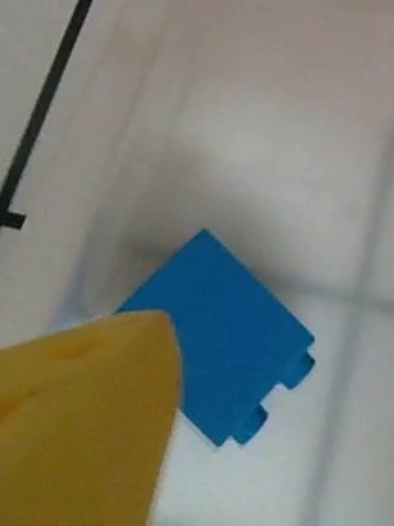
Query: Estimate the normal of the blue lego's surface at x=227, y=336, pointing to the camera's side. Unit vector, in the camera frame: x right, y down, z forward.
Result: [-0.02, -0.06, -1.00]
